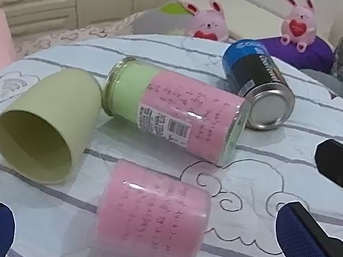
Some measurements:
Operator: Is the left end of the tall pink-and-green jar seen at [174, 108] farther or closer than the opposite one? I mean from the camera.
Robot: Farther.
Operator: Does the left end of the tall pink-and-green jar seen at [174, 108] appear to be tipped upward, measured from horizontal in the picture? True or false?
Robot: True.
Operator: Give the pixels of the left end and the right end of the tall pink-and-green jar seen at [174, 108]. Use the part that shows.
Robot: [107, 78] and [240, 138]
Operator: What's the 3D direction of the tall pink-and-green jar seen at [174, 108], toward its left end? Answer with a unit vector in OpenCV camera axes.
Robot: x=-0.85, y=-0.41, z=0.33
